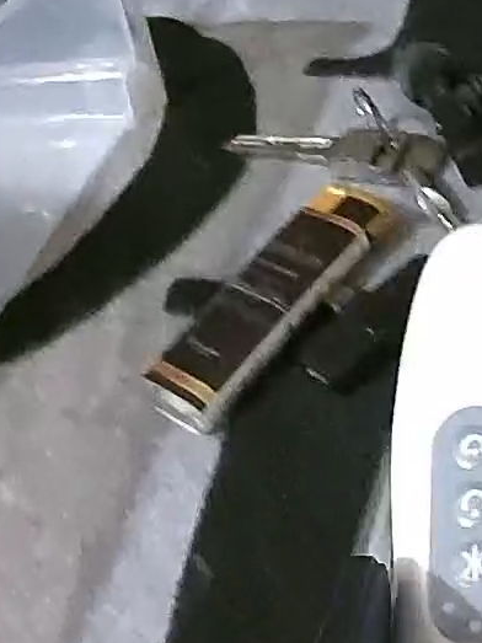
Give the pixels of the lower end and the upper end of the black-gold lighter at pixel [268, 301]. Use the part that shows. [167, 416] and [373, 189]
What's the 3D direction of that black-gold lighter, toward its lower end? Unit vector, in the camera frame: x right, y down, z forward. (-0.62, 0.68, -0.39)
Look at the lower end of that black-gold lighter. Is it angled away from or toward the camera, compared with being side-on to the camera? Toward.
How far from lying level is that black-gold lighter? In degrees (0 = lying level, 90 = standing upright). 0 degrees.
